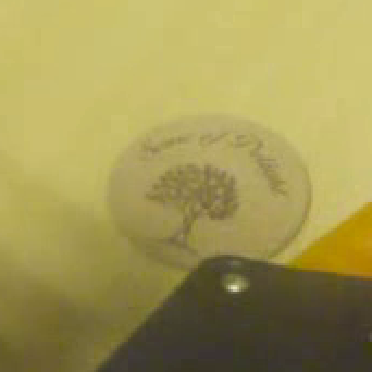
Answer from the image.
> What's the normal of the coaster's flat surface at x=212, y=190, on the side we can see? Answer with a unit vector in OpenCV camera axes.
(-0.39, -0.45, -0.80)
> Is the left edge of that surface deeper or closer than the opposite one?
deeper
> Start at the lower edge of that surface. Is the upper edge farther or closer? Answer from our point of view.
farther
